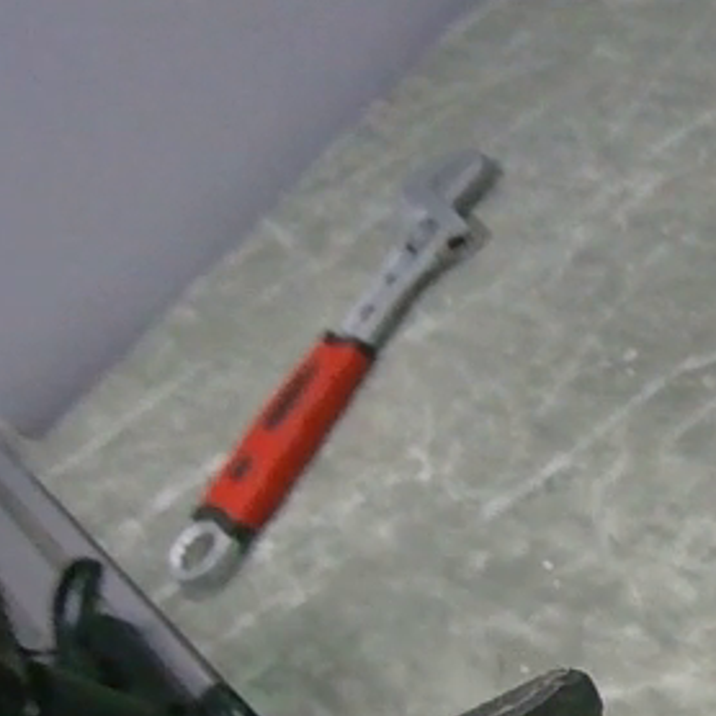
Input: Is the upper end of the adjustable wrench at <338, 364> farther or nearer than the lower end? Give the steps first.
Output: Ends: upper <488, 158>; lower <181, 584>
Axis, lower to upper (right, down, forward): [0.54, -0.81, 0.26]
Result: Farther.
